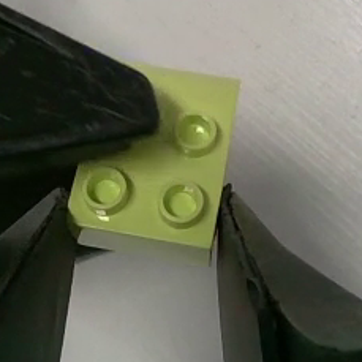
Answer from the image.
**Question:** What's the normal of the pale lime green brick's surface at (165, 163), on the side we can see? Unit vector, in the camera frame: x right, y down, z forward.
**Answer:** x=0.05, y=-0.34, z=-0.94

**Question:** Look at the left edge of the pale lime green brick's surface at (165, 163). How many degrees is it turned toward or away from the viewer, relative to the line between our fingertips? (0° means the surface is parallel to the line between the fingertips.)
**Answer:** toward by 2°

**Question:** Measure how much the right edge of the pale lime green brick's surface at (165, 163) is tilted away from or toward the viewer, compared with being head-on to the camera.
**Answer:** away by 2°

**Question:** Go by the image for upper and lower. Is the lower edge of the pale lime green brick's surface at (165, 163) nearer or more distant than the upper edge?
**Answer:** nearer

